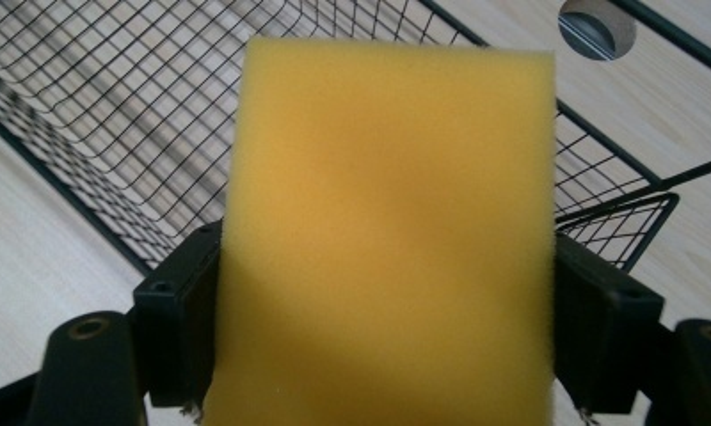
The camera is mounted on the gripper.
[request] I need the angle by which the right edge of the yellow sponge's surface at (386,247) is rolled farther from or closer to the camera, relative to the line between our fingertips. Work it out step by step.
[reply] Normal (right, down, forward): (0.02, -0.05, -1.00)
Line between the fingertips: (1.00, 0.01, 0.06)
Result: 2° closer to the camera
